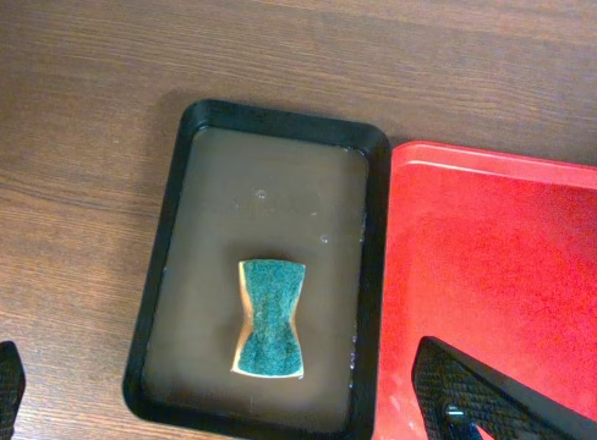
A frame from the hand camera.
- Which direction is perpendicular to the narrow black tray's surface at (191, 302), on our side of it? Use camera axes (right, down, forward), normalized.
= [0.18, -0.28, -0.94]
